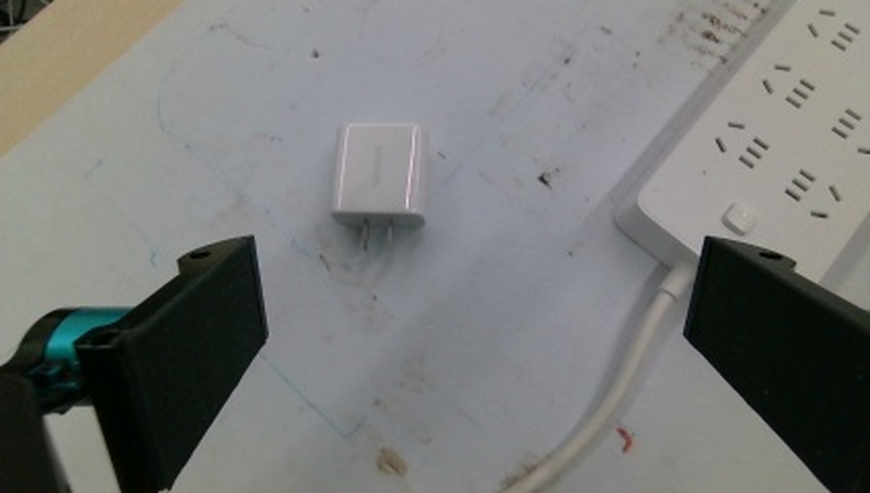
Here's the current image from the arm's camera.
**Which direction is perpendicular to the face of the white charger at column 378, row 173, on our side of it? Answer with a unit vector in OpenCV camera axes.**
(-0.03, -0.24, -0.97)

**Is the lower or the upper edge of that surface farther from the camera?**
Upper.

